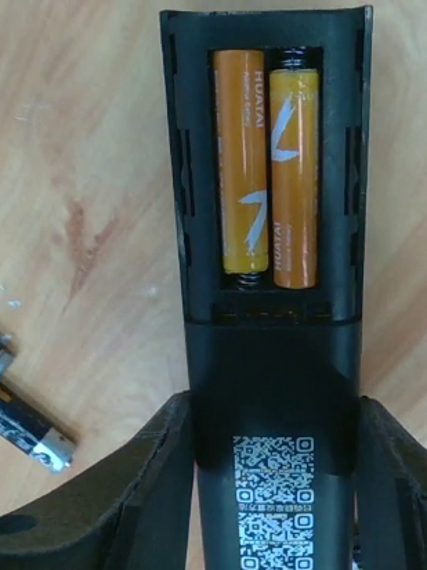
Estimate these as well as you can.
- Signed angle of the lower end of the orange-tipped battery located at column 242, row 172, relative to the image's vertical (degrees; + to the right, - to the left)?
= 3
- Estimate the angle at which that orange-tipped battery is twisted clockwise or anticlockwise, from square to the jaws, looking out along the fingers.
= Anticlockwise by 3°.
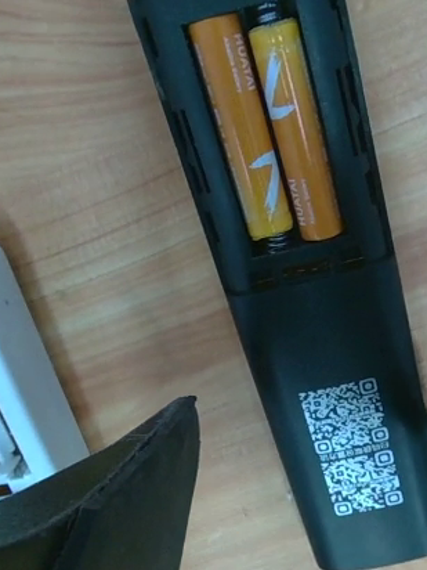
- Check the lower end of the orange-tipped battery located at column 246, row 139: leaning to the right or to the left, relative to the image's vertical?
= Right.
